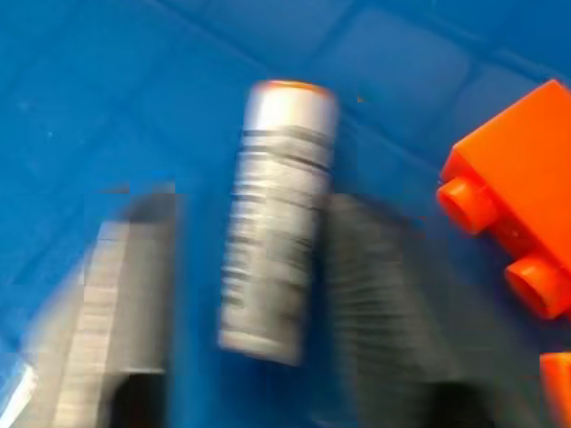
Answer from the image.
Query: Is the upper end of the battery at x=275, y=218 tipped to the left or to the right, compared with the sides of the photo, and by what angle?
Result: 7 degrees right
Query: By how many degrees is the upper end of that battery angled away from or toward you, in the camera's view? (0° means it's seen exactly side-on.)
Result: 14 degrees away
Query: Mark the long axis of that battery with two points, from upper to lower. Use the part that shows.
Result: x=292, y=81 and x=256, y=358
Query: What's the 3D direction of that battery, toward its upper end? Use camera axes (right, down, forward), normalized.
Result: (0.12, -0.97, 0.23)
